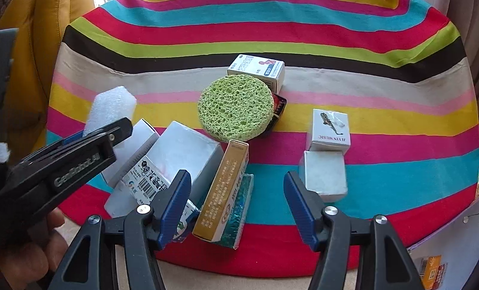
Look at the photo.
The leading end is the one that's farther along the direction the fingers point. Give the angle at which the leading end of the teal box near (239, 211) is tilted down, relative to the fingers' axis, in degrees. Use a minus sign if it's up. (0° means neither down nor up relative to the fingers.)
-41
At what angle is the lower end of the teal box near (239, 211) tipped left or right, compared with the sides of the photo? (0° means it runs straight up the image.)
17° left
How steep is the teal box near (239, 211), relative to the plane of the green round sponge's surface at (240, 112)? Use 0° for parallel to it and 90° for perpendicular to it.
7°
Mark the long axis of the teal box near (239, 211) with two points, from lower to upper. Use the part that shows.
(228, 248) and (250, 173)
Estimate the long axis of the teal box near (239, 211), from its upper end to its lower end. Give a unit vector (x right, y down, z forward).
[-0.27, 0.85, -0.45]
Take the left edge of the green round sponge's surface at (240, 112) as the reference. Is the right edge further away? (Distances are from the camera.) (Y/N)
N
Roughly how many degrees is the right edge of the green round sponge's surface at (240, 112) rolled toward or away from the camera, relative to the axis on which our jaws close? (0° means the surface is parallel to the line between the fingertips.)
8° toward
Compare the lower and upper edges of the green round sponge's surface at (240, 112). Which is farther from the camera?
Upper
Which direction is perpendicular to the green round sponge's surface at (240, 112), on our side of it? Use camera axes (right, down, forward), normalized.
[-0.12, -0.39, -0.91]
